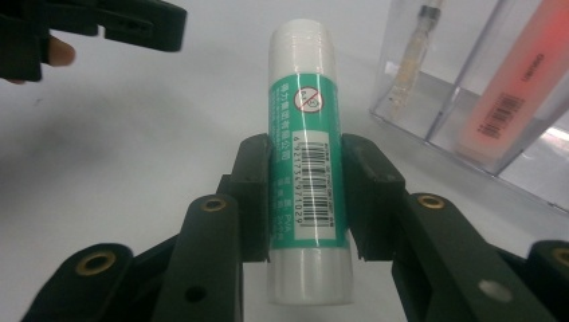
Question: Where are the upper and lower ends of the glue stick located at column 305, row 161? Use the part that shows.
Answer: column 302, row 19 and column 309, row 304

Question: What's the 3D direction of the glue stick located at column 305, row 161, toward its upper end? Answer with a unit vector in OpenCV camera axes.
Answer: x=0.00, y=-0.95, z=0.30

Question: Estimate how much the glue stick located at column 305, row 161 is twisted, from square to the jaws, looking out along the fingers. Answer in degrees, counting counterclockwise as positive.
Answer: 0

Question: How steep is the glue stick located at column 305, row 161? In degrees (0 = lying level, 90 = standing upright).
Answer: 15 deg

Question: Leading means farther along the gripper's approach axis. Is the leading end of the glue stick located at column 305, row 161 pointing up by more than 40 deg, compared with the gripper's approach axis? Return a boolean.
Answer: True

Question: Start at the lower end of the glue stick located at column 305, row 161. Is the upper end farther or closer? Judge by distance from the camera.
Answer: Farther

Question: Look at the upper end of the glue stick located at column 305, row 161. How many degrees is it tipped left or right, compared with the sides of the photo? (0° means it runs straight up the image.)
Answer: 1 deg left

